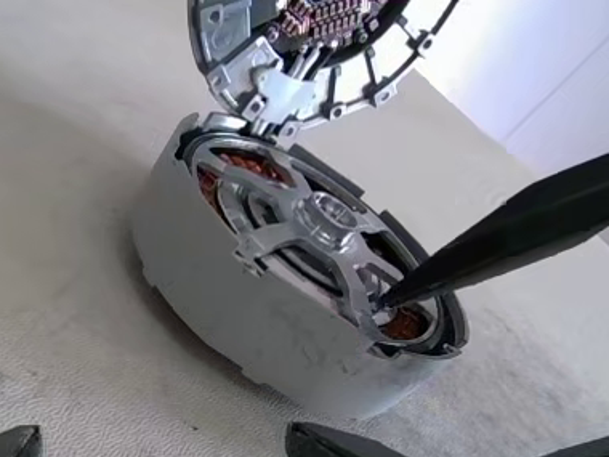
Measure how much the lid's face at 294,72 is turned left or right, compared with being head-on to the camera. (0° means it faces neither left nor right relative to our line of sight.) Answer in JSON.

{"direction": "right", "degrees": 41}

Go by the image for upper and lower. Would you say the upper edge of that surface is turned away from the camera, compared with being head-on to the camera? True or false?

false

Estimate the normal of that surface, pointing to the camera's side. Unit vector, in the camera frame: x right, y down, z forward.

(0.61, 0.52, -0.60)

